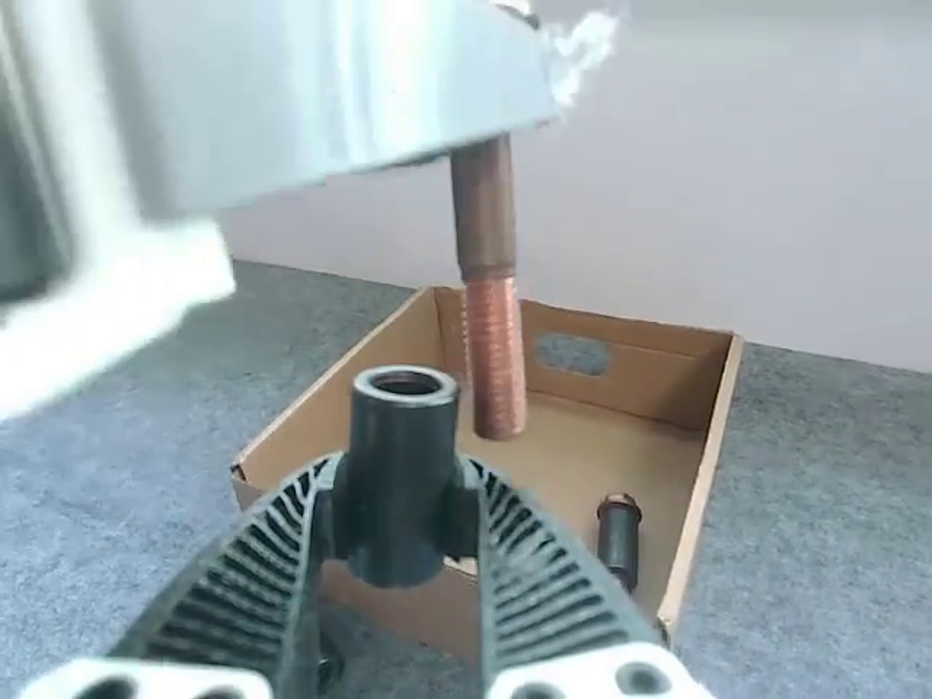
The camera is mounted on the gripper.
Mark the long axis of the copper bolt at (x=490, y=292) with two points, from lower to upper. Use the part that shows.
(x=501, y=439) and (x=479, y=139)
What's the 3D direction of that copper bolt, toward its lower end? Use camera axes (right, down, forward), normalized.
x=0.08, y=0.96, z=0.26
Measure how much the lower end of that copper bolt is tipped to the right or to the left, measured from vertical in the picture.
right by 4°
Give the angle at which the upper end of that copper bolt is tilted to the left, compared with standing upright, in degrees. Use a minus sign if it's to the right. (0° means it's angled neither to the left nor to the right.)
-2
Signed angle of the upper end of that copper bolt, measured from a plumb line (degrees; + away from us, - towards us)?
16
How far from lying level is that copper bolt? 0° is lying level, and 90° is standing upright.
73°
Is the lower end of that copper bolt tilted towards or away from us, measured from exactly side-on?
away
